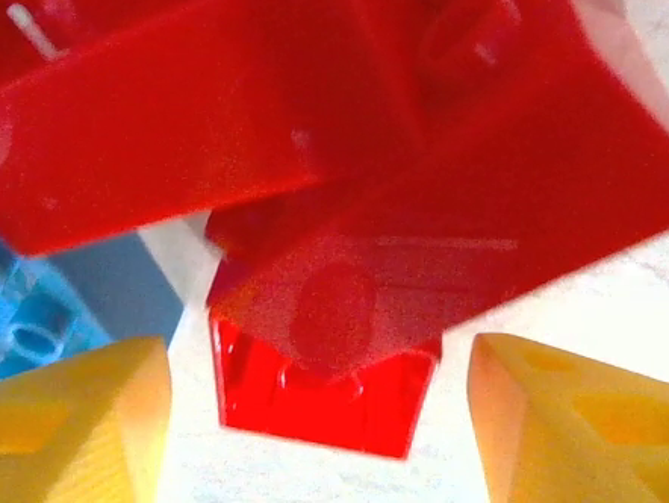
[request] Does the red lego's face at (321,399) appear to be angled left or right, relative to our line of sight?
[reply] Left
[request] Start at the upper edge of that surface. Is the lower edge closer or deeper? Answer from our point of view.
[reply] Deeper
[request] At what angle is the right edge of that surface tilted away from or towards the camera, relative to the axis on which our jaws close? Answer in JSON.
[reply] {"direction": "towards", "degrees": 10}
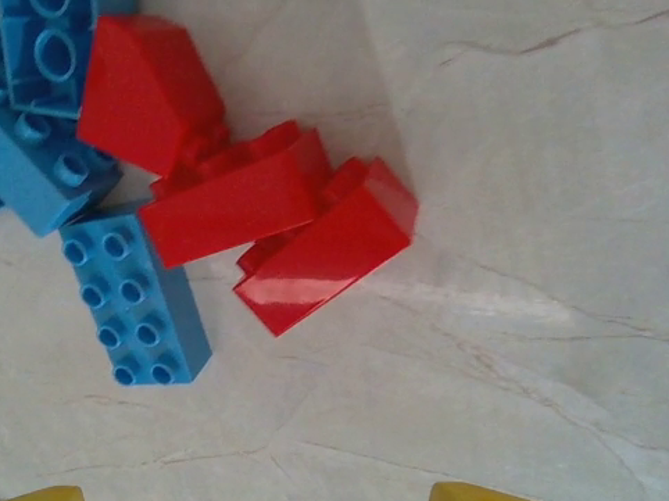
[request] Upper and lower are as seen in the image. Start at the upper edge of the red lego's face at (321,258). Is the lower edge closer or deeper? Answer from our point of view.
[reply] Deeper
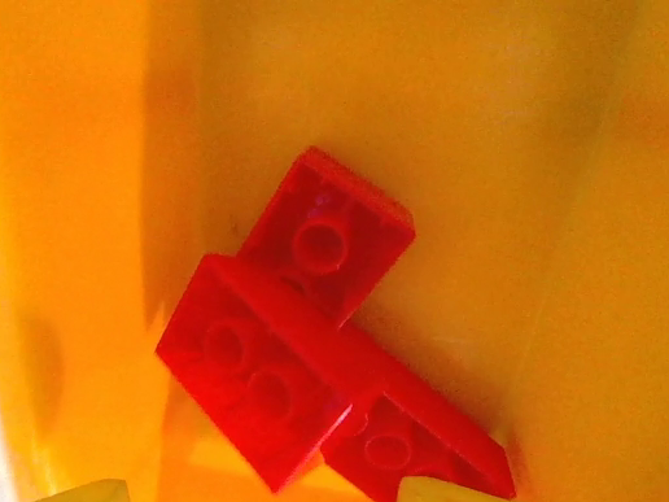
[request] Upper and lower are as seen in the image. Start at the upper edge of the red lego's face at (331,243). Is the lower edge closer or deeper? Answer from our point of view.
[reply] Deeper
